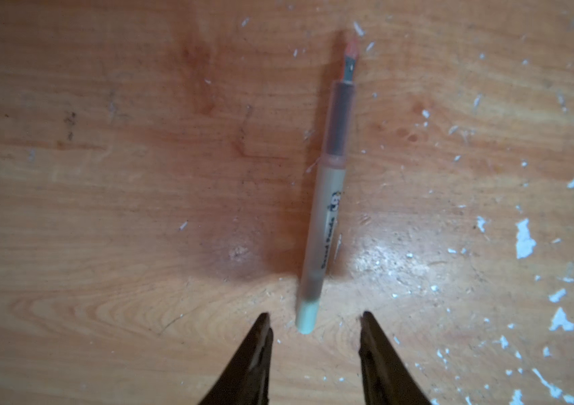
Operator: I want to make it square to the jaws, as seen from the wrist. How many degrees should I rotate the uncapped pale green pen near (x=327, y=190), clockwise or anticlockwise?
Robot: Turn it anticlockwise by 9°.
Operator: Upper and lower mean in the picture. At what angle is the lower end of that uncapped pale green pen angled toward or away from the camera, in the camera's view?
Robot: Away by 13°.
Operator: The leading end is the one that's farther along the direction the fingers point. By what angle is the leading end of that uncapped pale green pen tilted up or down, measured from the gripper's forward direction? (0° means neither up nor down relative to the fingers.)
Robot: Up by 75°.
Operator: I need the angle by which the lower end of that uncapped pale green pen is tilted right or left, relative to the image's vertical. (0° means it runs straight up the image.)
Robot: Left by 9°.
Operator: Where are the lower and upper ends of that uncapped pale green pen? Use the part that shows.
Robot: (x=304, y=334) and (x=351, y=40)
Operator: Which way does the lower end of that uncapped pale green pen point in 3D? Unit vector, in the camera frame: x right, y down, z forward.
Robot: x=-0.13, y=0.96, z=0.24
